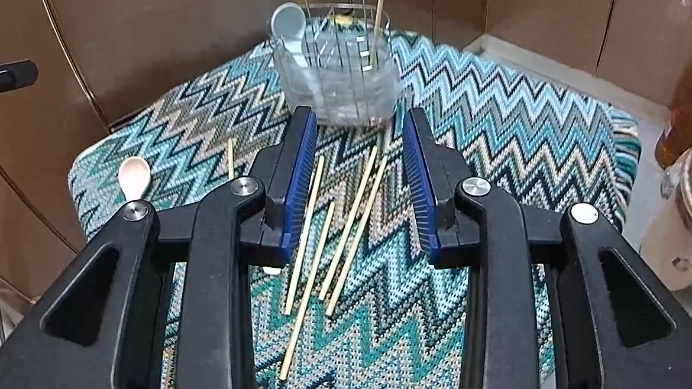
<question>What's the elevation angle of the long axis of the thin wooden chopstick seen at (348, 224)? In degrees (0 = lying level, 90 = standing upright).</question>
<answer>0°</answer>
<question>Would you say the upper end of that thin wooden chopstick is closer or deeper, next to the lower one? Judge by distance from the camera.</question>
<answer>deeper</answer>
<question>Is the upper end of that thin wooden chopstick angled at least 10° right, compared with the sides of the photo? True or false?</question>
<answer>true</answer>
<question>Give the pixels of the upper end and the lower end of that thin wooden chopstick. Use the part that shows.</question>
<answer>(375, 146) and (320, 300)</answer>
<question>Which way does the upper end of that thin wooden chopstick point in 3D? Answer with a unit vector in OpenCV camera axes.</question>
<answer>(0.29, -0.80, 0.52)</answer>
